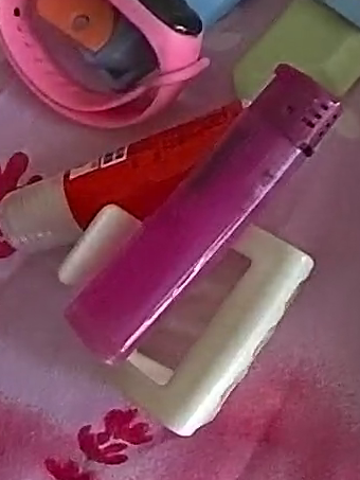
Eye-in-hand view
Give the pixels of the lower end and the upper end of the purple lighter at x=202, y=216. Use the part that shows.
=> x=79, y=341 and x=320, y=84
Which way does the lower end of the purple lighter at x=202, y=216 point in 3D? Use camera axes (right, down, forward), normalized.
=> (-0.67, 0.73, 0.14)
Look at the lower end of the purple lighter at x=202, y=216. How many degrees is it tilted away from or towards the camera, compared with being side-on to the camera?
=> away by 6 degrees
